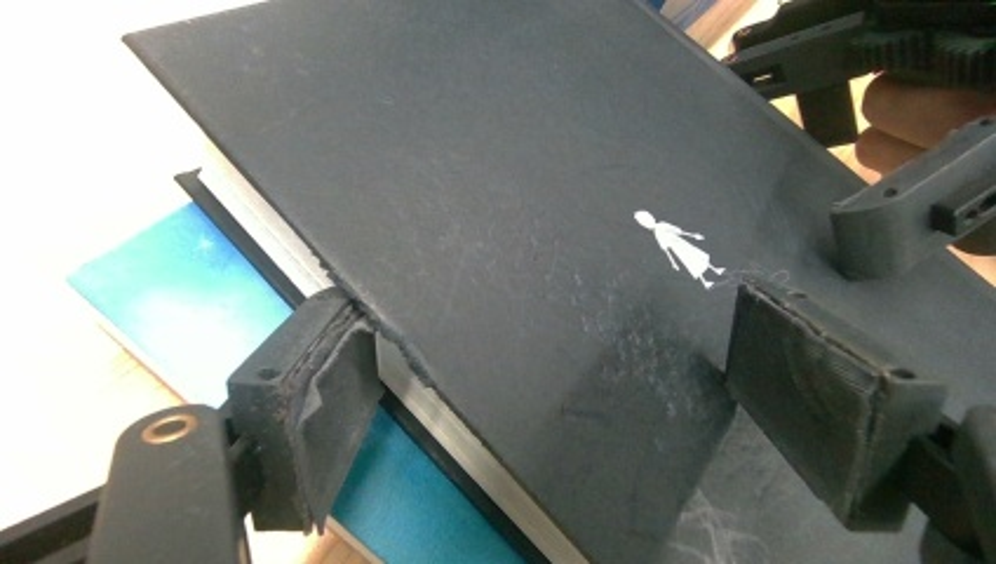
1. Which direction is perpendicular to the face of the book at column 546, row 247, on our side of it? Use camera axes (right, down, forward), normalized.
[0.34, -0.46, -0.82]
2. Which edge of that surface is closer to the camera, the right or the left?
The left edge.
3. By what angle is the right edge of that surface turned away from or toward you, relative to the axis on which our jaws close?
Away from me by 20°.
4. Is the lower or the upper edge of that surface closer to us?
The lower edge.
